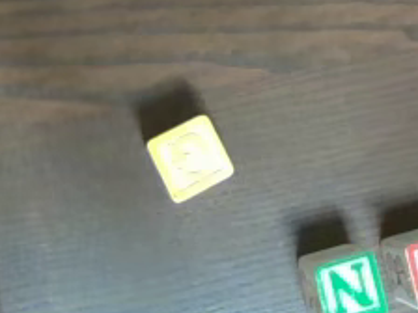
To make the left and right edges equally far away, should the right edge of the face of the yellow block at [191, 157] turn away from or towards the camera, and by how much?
turn it towards the camera by 5 degrees
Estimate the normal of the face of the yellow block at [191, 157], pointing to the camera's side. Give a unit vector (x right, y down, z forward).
x=0.12, y=-0.02, z=-0.99
